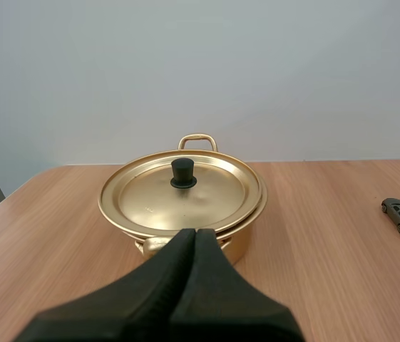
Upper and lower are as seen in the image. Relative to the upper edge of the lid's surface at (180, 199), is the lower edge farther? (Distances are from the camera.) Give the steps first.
Normal (right, down, forward): [-0.06, -0.89, -0.46]
Result: No

